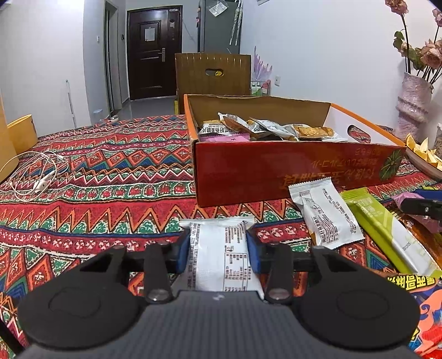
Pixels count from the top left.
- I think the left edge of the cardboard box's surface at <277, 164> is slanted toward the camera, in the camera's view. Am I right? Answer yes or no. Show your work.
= Normal (right, down, forward): x=0.19, y=0.57, z=-0.80
Result: yes
